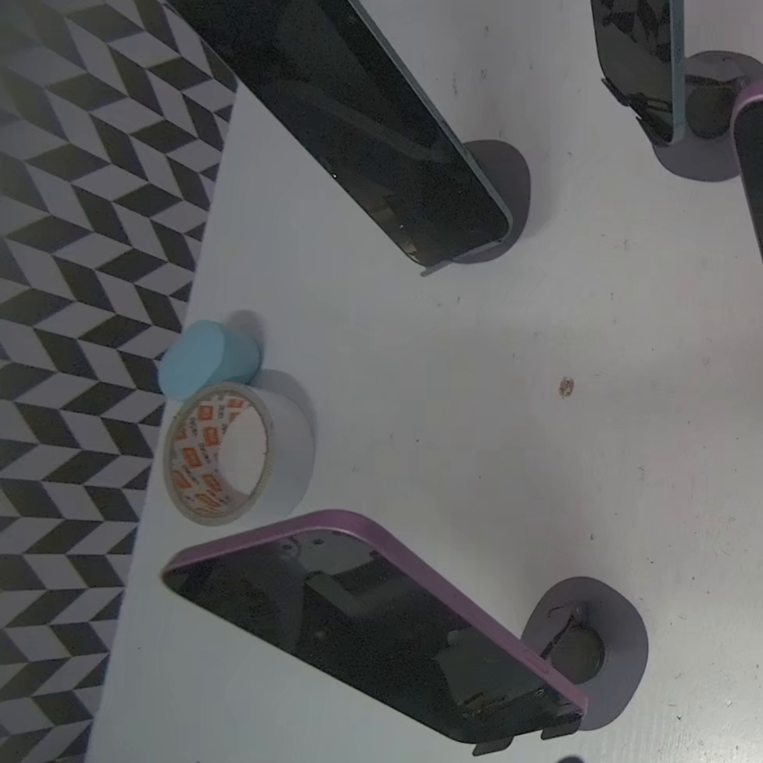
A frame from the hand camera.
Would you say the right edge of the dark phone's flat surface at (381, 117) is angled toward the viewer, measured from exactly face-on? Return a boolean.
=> true
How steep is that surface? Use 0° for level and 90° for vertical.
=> 71°
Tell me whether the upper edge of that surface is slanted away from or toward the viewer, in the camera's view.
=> toward
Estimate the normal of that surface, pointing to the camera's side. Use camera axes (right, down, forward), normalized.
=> (-0.13, 0.76, -0.64)
